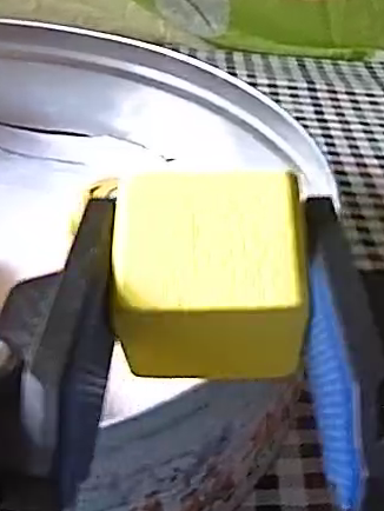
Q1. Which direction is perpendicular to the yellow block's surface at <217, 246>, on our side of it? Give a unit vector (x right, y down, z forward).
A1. [-0.05, -0.44, -0.90]

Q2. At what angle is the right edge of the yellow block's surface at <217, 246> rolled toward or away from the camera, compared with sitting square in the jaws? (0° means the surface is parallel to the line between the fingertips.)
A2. 3 degrees toward the camera

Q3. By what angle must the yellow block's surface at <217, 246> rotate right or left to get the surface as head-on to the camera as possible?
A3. turn it 2 degrees right

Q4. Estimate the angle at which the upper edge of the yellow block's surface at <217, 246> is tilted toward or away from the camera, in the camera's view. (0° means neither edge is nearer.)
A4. 26 degrees away from the camera

